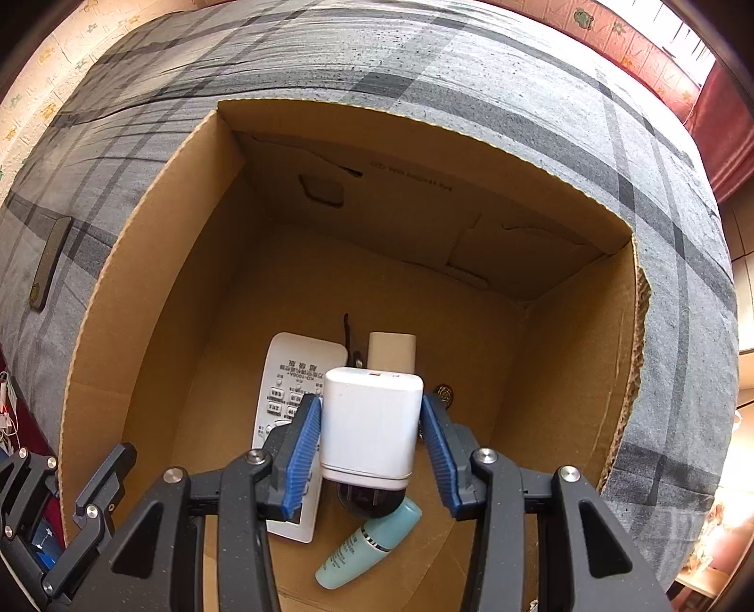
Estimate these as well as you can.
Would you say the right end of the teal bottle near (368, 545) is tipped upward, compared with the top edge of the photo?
Yes.

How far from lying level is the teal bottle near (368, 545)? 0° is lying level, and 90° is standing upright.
6°.

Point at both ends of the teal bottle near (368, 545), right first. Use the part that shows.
(418, 506) and (315, 580)

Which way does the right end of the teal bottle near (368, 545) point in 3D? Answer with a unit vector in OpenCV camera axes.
[0.67, -0.74, 0.08]

